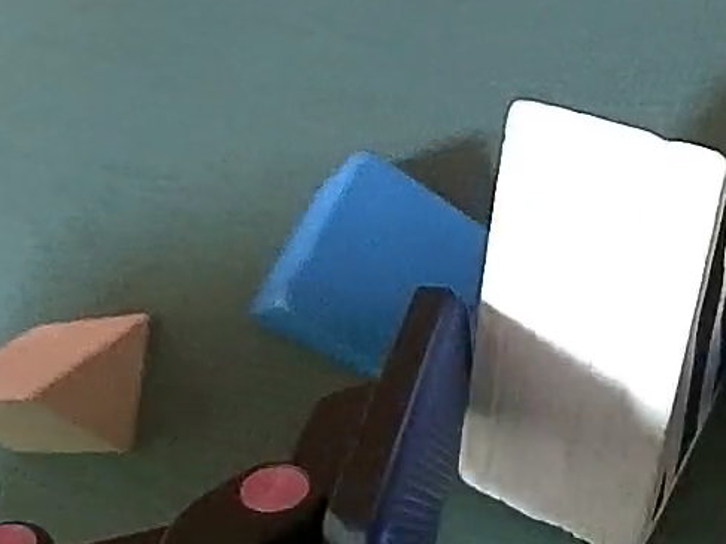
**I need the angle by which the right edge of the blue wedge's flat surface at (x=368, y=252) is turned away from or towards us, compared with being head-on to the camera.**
away by 8°

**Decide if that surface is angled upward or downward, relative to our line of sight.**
up

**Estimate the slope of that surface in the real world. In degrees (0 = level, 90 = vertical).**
37°

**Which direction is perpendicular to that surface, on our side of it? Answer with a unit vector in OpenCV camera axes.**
x=0.13, y=-0.18, z=-0.98

